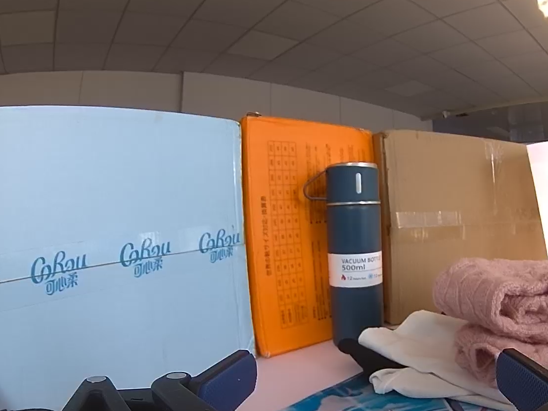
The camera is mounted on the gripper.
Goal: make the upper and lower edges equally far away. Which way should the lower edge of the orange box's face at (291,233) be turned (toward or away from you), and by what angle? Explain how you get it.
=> Normal (right, down, forward): [0.46, -0.09, -0.88]
Result: Turn it away from me by 2°
